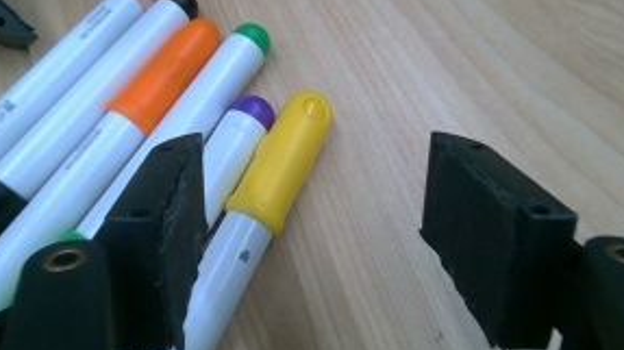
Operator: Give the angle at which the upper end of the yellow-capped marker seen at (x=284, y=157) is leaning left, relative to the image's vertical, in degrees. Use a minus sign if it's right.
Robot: -28
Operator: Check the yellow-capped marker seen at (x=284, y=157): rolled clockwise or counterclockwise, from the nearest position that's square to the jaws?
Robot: Clockwise
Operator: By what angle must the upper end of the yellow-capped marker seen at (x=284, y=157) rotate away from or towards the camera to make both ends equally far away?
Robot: Turn it 25 degrees towards the camera
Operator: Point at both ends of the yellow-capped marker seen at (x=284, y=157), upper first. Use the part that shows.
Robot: (x=318, y=93) and (x=250, y=222)
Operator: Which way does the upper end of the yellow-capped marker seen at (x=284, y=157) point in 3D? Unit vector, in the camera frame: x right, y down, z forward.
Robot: x=0.40, y=-0.82, z=0.41
